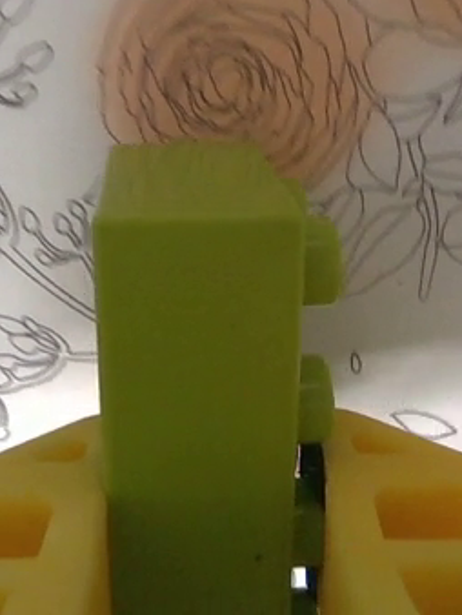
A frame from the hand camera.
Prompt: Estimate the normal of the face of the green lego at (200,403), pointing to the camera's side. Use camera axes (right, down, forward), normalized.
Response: x=0.08, y=0.41, z=-0.91

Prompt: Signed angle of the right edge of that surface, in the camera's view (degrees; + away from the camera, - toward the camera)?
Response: 2

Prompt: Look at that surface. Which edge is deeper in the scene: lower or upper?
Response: lower

